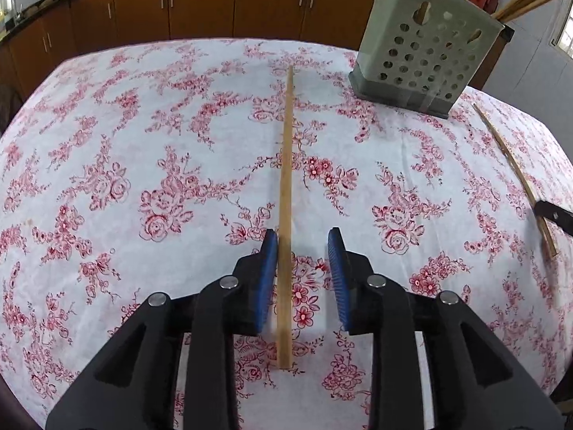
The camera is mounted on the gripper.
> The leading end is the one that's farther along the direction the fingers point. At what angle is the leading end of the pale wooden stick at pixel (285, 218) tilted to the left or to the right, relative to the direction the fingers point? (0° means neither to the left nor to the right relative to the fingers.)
Left by 1 degree
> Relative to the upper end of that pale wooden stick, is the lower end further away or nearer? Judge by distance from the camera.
Nearer
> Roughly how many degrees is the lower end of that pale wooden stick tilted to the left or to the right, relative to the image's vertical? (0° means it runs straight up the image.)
Left by 1 degree
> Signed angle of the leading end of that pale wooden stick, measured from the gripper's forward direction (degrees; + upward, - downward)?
36
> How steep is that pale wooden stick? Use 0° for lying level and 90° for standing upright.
0 degrees
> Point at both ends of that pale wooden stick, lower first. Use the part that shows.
(284, 369) and (290, 65)
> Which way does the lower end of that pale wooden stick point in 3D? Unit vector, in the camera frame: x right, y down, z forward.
(-0.02, 0.88, -0.48)
